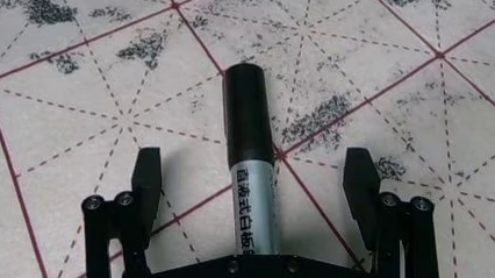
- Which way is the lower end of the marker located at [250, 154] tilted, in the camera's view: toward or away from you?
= Toward
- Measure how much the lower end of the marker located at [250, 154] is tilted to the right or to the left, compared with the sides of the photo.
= 4° right
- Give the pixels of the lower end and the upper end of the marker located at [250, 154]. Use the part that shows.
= [257, 255] and [243, 63]
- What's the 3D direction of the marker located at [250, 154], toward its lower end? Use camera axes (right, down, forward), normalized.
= x=0.06, y=0.91, z=-0.41
